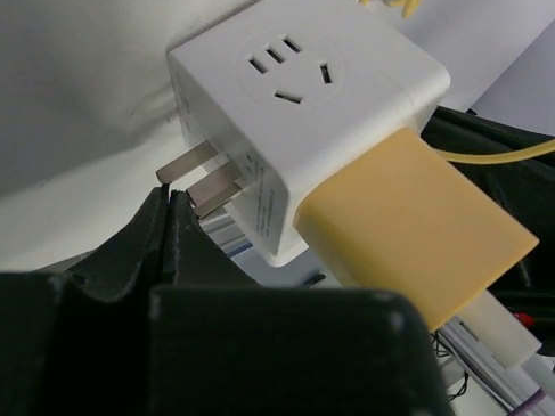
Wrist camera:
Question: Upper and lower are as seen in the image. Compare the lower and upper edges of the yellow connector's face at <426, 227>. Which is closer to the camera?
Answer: lower

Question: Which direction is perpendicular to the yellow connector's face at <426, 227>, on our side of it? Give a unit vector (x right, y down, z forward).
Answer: (0.07, -0.39, -0.92)

